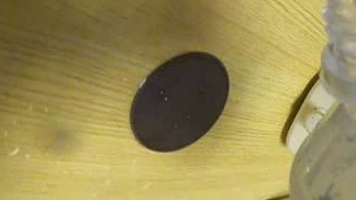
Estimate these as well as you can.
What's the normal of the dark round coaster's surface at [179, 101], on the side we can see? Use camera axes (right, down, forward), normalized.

(0.54, 0.51, -0.67)

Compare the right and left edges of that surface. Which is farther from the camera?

The right edge.

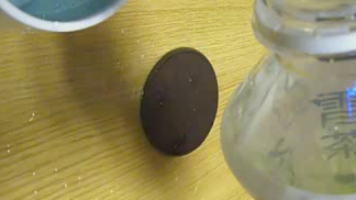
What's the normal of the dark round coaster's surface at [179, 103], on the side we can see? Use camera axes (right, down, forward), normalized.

(0.76, 0.14, -0.63)

